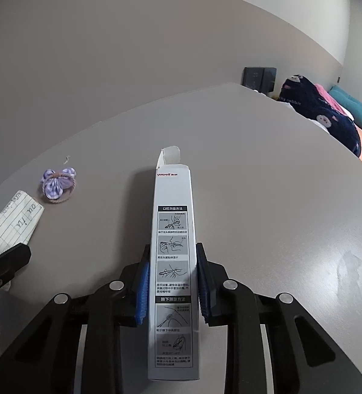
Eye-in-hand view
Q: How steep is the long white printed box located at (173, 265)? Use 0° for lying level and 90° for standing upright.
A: 0 degrees
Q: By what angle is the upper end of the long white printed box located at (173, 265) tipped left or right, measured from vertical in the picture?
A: 1 degree left
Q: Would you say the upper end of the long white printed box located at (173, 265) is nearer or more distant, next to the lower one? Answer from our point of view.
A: more distant
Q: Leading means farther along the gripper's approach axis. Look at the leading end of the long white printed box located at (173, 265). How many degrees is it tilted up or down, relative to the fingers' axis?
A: 40 degrees up
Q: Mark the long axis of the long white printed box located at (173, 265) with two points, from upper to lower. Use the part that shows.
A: (172, 146) and (174, 380)
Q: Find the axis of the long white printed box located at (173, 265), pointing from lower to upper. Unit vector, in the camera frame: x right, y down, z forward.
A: [-0.03, -0.80, 0.60]
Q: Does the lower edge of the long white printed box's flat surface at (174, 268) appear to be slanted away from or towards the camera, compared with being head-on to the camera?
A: towards the camera
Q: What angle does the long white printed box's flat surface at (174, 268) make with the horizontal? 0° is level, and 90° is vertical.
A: 0 degrees
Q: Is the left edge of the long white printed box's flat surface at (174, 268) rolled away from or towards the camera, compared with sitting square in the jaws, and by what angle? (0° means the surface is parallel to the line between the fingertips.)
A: 1 degree away from the camera
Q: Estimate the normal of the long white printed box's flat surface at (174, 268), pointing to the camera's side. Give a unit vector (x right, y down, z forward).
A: [0.01, -0.60, -0.80]
